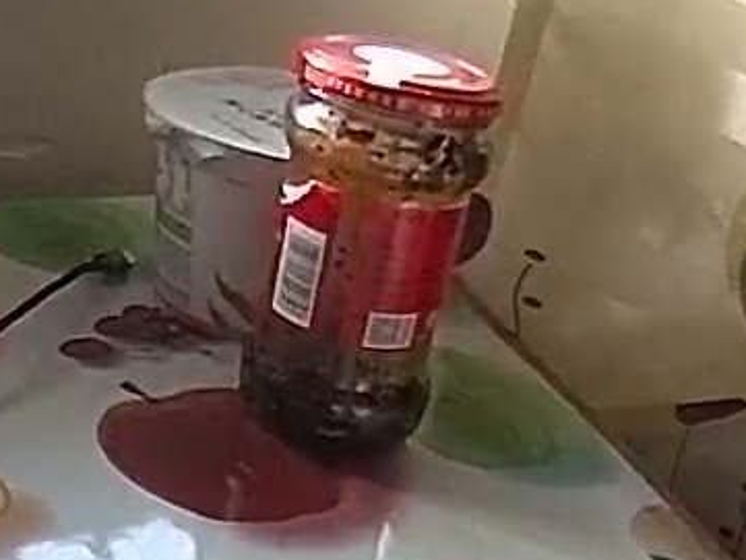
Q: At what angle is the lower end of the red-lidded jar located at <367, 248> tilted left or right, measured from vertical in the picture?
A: 12 degrees left
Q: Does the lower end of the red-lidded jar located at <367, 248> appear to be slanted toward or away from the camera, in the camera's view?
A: Away from the camera
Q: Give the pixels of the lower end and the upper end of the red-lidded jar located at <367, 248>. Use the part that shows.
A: <322, 454> and <409, 44>
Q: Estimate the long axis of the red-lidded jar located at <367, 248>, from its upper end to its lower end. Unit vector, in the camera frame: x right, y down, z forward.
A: (-0.21, 0.90, 0.38)
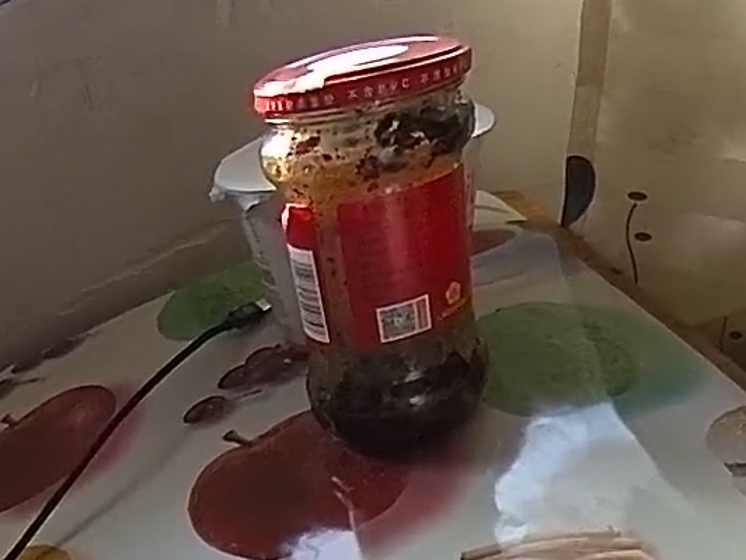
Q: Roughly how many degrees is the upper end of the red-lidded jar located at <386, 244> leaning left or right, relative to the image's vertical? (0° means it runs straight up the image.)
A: 8 degrees left
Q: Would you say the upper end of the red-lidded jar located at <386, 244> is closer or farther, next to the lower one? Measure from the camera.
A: Closer
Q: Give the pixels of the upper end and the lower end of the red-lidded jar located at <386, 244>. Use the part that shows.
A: <365, 42> and <421, 449>
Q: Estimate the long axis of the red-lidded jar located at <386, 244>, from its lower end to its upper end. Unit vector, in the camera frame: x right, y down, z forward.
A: (-0.19, -0.90, -0.38)
